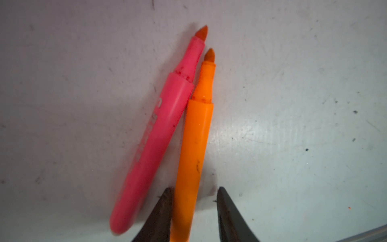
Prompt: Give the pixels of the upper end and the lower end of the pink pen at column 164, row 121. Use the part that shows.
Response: column 205, row 24 and column 117, row 235

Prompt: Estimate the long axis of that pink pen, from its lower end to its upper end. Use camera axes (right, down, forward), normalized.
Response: [0.43, -0.89, -0.17]

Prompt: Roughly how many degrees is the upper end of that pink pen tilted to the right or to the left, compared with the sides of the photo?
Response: right by 23 degrees

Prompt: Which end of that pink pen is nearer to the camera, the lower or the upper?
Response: upper

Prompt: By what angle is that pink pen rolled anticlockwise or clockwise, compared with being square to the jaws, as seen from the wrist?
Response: clockwise by 26 degrees

